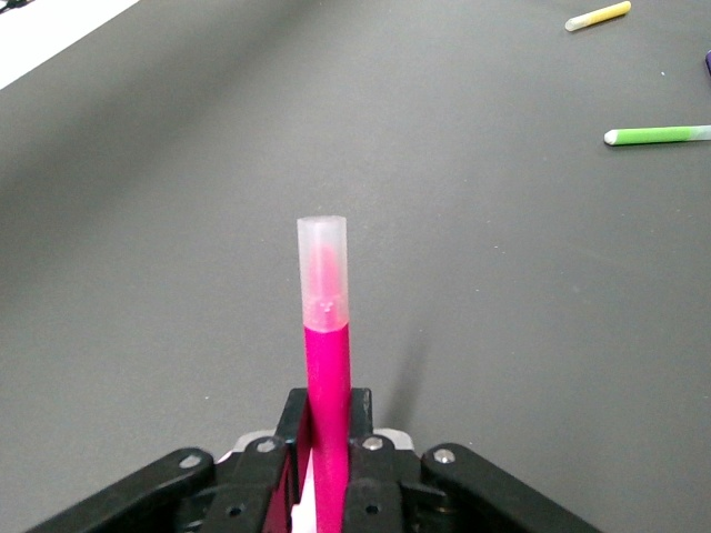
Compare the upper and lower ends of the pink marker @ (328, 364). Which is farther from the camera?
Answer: Lower
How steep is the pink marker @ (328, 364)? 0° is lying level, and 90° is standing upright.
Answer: 44°
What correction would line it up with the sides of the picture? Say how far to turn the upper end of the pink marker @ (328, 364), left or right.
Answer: Turn it right by 2°
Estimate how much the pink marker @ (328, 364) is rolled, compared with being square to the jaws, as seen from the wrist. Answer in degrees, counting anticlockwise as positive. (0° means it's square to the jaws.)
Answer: 0
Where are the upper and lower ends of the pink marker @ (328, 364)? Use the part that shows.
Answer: (322, 216) and (335, 532)
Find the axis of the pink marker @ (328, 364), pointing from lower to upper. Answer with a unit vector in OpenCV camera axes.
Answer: x=-0.03, y=-0.99, z=-0.15
